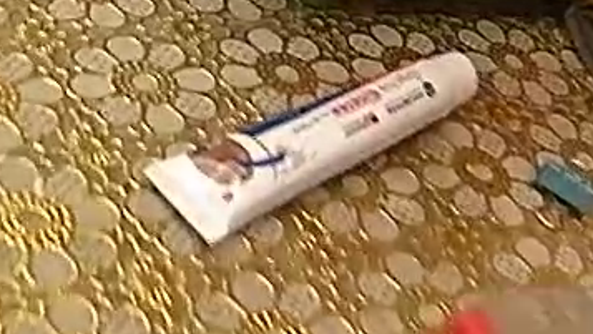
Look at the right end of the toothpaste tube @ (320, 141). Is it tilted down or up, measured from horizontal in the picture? up
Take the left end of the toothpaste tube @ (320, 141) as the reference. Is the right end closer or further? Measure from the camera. further
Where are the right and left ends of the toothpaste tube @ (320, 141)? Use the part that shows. (475, 66) and (163, 215)
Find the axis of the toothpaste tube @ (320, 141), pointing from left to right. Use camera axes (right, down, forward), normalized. x=0.73, y=-0.34, z=0.59
